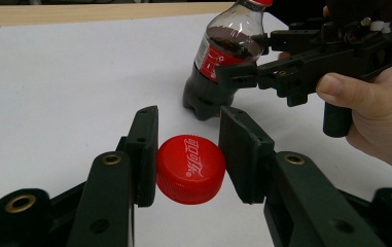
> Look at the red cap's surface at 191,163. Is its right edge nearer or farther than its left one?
farther
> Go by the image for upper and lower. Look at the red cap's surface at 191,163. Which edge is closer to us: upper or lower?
lower
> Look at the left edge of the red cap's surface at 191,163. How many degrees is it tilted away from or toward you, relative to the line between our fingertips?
7° toward
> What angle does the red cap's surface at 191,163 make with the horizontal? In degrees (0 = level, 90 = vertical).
10°
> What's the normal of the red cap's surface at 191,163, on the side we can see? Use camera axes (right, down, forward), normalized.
[0.18, -0.71, -0.68]
